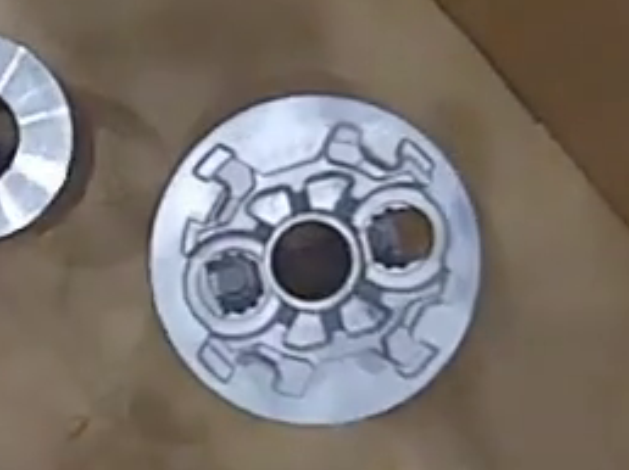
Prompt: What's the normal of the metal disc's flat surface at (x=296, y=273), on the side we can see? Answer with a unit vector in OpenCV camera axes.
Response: (0.03, 0.01, -1.00)

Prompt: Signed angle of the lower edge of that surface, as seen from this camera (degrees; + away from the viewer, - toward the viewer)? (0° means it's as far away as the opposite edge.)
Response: 2

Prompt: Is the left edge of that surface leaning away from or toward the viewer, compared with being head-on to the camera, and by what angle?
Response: 1 deg toward the viewer.

